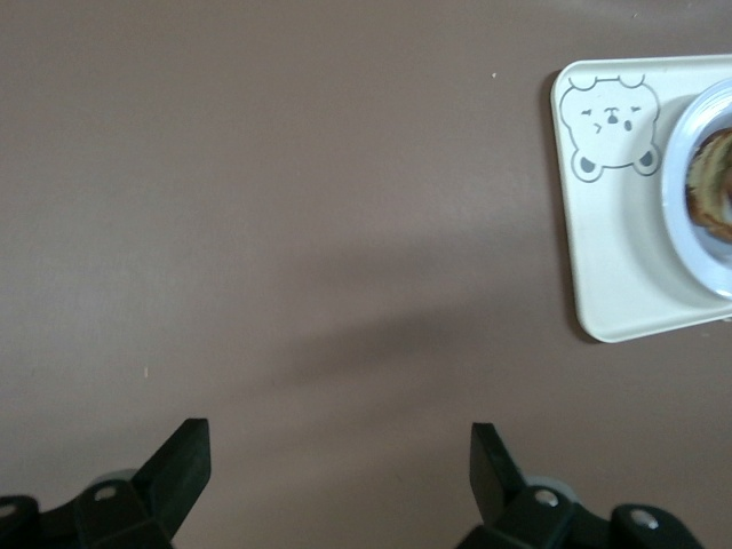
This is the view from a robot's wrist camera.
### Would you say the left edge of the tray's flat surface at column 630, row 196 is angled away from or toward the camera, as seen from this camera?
Toward the camera

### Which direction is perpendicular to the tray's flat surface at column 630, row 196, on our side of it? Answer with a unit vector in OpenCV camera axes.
(0.22, -0.01, -0.98)

